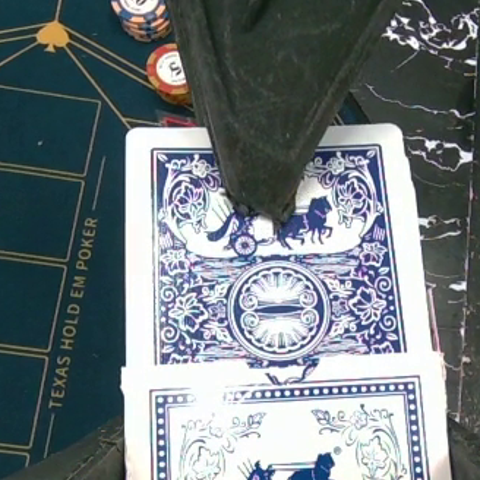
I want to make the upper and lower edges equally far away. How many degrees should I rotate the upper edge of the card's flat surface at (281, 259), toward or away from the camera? turn it toward the camera by 23°
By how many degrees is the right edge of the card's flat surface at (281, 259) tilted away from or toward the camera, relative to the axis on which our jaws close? away by 3°
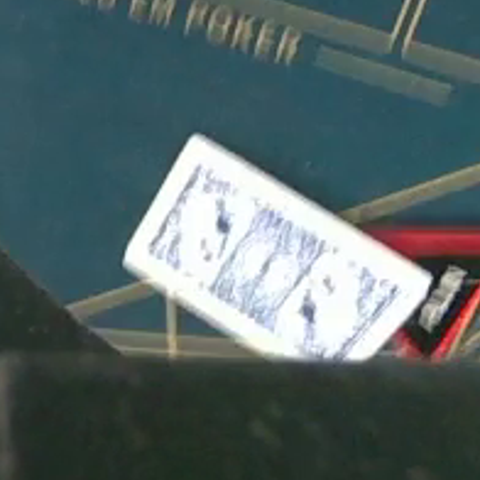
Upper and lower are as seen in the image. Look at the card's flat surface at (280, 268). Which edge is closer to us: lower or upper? upper
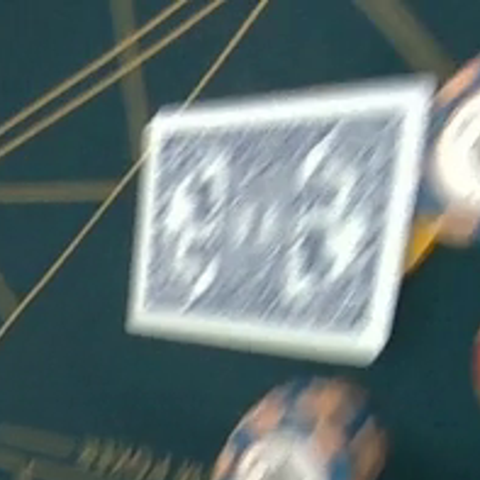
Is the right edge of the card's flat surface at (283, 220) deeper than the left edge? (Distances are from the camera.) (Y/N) N
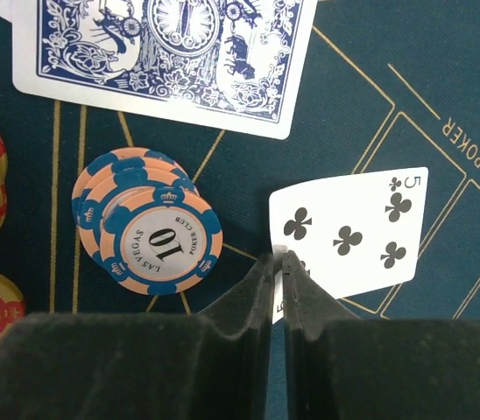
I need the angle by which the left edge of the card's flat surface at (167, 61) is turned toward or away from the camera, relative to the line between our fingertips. toward by 23°
